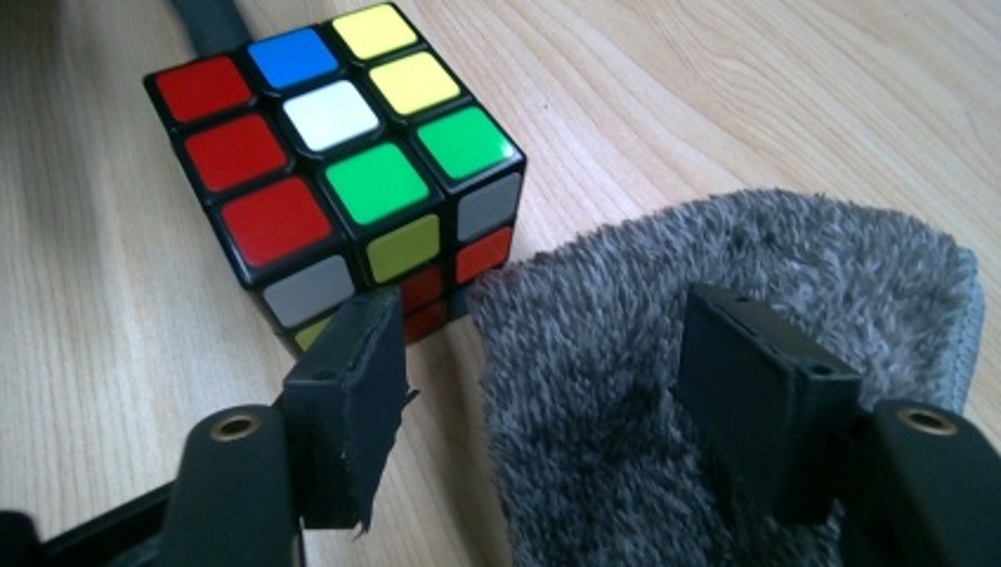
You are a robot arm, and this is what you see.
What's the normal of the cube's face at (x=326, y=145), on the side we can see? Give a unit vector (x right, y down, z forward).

(0.09, -0.44, -0.89)

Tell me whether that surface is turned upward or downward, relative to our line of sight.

upward

